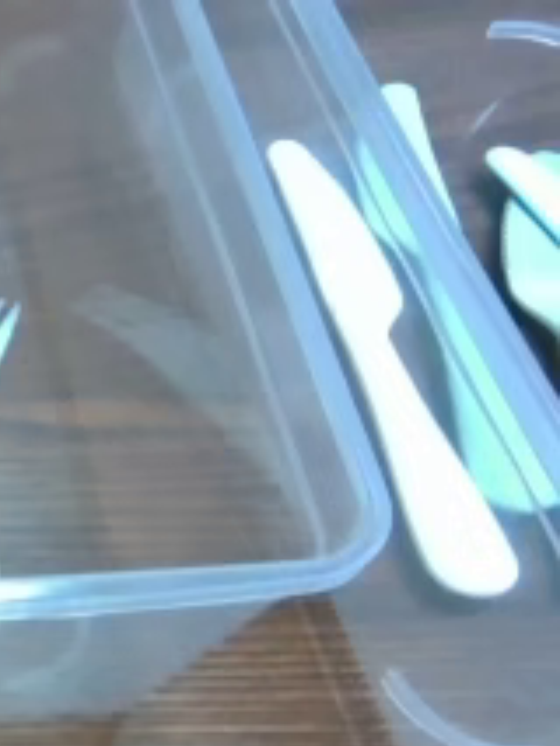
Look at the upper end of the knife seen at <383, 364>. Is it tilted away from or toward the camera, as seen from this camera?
away from the camera

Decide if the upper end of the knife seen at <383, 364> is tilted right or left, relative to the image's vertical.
left

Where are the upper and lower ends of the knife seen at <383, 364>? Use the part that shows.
<293, 134> and <475, 600>

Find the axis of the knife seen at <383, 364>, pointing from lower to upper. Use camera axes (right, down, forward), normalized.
x=-0.26, y=-0.79, z=0.55

